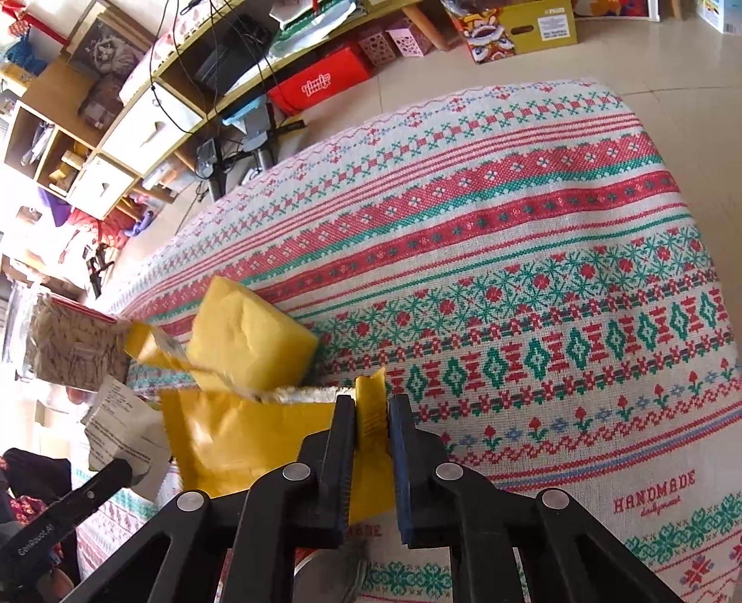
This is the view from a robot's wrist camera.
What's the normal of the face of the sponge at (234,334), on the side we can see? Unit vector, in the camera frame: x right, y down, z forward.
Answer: (-0.40, -0.29, -0.87)
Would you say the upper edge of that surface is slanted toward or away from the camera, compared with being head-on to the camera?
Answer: away from the camera
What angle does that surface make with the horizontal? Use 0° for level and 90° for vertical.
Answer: 4 deg
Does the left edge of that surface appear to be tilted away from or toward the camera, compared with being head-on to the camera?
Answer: away from the camera
